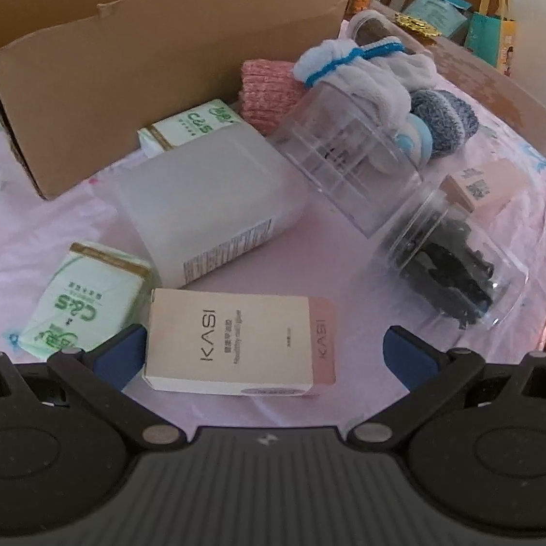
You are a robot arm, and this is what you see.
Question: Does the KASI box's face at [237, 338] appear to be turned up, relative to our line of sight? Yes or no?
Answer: yes

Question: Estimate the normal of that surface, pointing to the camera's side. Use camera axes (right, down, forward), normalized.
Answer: (0.12, -0.46, -0.88)

